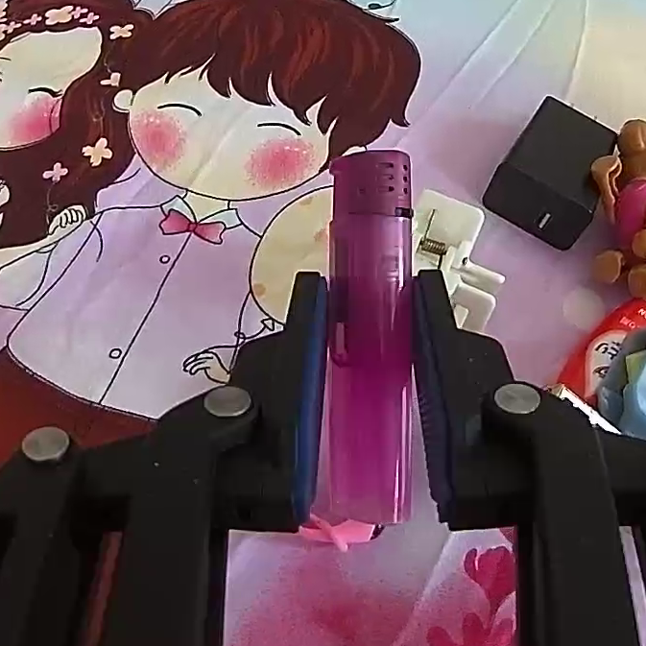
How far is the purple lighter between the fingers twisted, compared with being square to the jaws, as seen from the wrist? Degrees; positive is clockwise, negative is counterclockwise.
1
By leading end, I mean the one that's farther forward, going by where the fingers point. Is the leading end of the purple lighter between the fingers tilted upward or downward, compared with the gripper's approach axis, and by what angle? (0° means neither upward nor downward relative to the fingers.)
up by 56°
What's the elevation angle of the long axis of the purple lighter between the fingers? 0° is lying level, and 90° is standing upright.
23°
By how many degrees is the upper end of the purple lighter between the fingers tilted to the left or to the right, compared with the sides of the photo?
right by 1°
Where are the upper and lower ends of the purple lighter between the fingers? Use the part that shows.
(375, 150) and (369, 524)
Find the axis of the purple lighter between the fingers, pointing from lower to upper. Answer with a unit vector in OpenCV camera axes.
[0.03, -1.00, 0.01]
